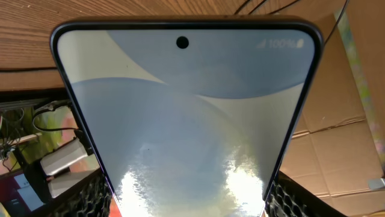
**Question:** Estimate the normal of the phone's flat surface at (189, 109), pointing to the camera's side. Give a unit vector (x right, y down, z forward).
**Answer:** (-0.02, 0.54, -0.84)

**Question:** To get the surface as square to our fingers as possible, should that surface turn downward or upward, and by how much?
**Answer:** Turn it up by 6°.

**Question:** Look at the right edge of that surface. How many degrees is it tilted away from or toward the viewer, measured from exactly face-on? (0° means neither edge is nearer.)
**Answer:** Toward by 2°.

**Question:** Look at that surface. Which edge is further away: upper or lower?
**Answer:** Lower.

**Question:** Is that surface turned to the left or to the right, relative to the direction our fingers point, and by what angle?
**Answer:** Left by 1°.

